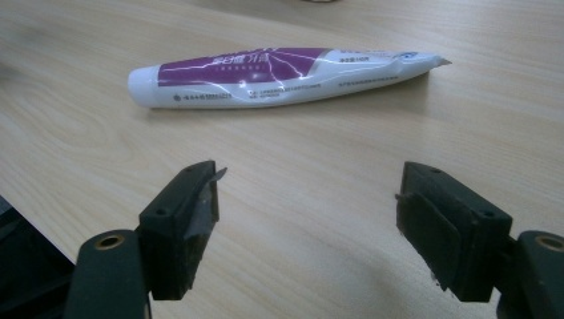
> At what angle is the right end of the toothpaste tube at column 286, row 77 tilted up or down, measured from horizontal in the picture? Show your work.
Ends: right column 448, row 63; left column 129, row 91
Result: 5° up
